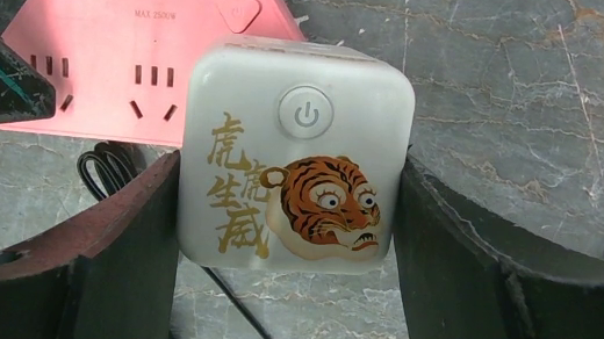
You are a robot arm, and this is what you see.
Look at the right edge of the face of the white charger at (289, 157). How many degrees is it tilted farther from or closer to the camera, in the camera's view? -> farther from the camera by 3 degrees
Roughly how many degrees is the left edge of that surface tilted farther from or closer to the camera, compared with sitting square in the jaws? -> closer to the camera by 3 degrees
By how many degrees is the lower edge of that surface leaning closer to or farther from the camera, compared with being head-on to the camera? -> farther from the camera by 11 degrees
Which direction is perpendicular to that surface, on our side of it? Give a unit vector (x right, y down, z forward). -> (0.07, 0.21, -0.97)
